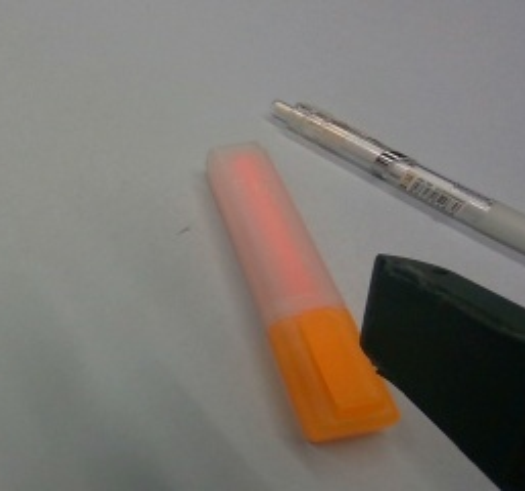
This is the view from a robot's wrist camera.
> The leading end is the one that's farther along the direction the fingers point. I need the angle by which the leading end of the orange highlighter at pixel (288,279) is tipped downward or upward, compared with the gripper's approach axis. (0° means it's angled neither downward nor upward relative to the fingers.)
36 degrees upward
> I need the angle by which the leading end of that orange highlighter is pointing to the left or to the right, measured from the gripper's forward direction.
11 degrees to the left
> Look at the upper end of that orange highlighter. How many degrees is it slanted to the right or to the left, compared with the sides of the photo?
24 degrees to the left
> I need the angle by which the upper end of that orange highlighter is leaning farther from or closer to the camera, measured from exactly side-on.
28 degrees farther from the camera
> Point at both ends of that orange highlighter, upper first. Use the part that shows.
(226,144) and (358,434)
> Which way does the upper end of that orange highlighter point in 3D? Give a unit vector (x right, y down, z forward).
[-0.33, -0.80, 0.50]
